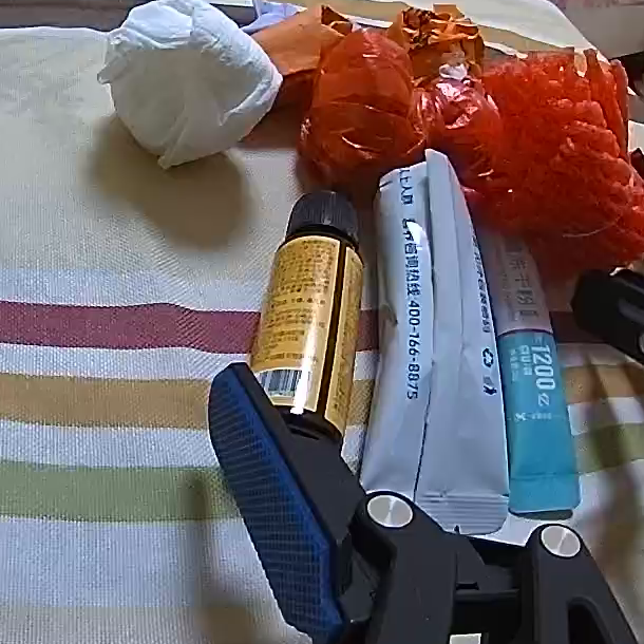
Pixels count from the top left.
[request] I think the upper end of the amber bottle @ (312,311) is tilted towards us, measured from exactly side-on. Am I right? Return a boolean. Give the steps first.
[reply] Ends: upper (324,192); lower (292,429)
Axis, lower to upper (right, down, forward): x=0.09, y=-0.77, z=0.63
Result: False
